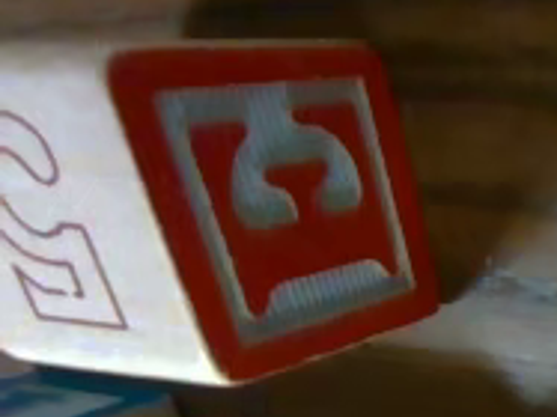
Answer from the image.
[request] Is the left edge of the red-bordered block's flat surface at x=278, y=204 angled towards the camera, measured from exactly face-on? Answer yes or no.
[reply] yes
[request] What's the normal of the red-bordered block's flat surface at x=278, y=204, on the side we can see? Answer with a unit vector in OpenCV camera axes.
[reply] (0.63, -0.01, -0.78)
